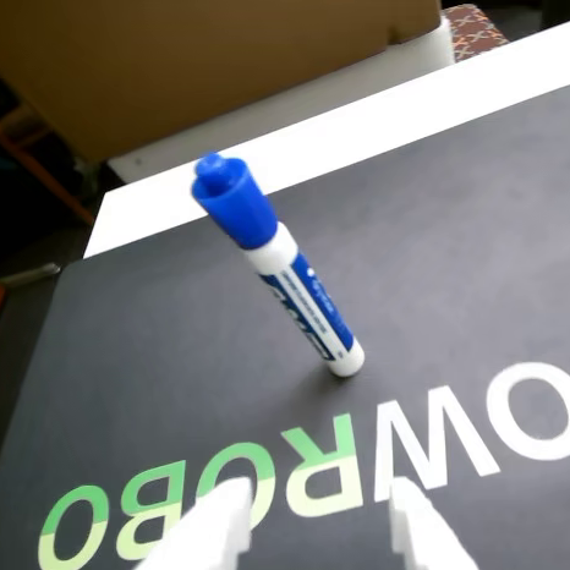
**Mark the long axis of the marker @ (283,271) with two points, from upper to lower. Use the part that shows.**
(203,158) and (355,372)

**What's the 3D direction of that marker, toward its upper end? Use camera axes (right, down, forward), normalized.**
(-0.42, -0.57, -0.71)

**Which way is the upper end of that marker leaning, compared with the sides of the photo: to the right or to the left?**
left

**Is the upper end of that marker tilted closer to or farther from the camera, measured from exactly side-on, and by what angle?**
closer by 48 degrees

